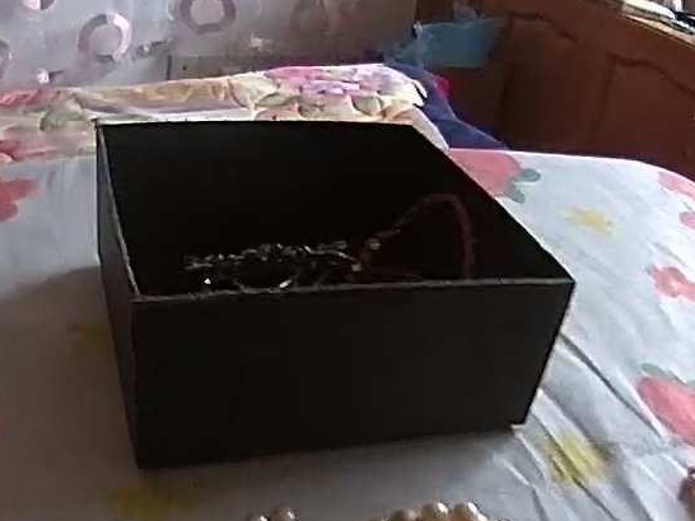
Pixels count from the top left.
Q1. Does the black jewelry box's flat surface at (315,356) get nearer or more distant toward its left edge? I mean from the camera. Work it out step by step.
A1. Normal (right, down, forward): x=0.33, y=0.49, z=-0.80
Result: Nearer

